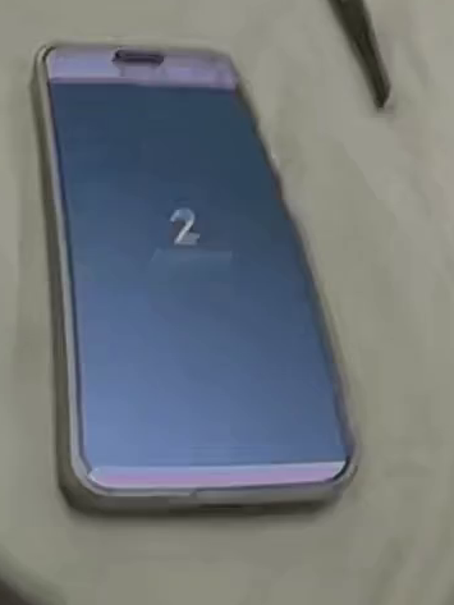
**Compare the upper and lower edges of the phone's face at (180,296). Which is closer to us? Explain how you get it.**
Normal (right, down, forward): [0.36, -0.56, -0.75]
Result: the lower edge

